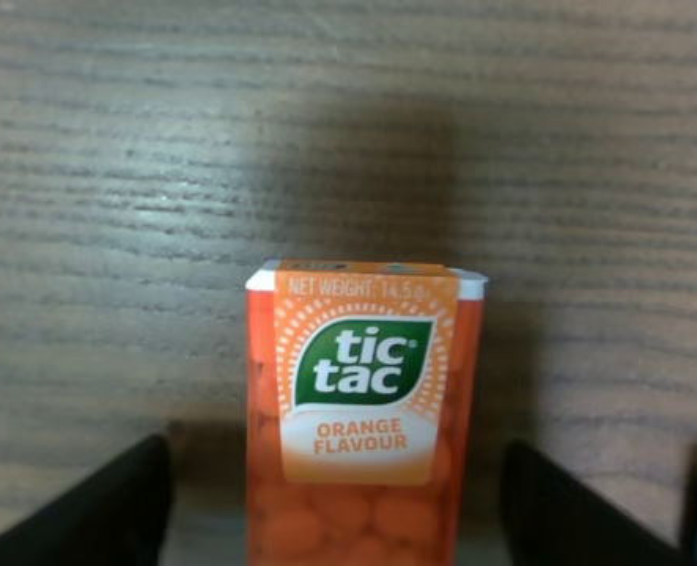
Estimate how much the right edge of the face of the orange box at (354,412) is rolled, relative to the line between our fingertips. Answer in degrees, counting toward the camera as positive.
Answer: -4
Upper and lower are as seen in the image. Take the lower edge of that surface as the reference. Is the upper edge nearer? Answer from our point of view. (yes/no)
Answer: Yes.
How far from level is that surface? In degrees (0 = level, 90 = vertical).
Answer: 2°.
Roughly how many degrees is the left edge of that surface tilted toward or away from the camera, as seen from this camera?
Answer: Toward by 4°.
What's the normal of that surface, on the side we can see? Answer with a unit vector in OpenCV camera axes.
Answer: x=0.06, y=0.14, z=-0.99
